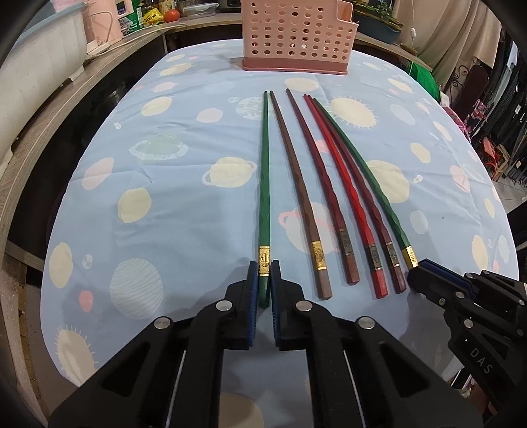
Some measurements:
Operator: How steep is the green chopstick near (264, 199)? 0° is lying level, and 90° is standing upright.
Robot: 1°
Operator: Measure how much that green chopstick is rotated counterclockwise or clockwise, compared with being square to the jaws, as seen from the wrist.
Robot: clockwise by 1°
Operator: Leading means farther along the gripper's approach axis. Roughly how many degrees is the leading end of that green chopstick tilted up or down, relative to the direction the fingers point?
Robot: up by 47°
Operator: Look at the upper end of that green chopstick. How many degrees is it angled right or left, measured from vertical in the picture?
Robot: 0°
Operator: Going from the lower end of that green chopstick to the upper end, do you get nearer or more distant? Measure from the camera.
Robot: more distant
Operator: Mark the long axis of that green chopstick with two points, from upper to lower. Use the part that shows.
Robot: (265, 91) and (263, 308)
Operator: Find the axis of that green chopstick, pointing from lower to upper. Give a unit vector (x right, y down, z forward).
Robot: x=0.01, y=-0.89, z=0.46
